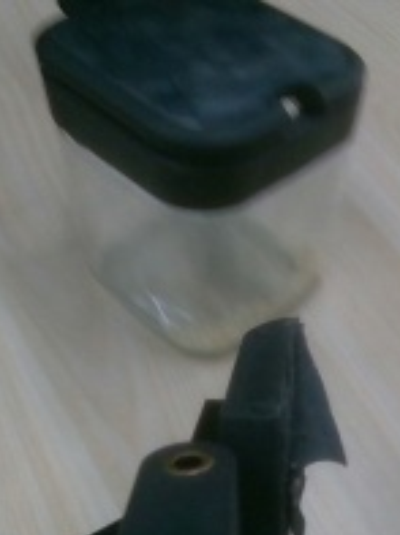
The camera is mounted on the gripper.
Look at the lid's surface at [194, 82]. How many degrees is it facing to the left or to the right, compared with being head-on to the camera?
to the right by 3 degrees
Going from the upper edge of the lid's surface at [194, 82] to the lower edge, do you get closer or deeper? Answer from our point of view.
closer
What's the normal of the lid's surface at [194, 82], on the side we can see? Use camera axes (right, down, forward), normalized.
x=0.01, y=-0.67, z=-0.74
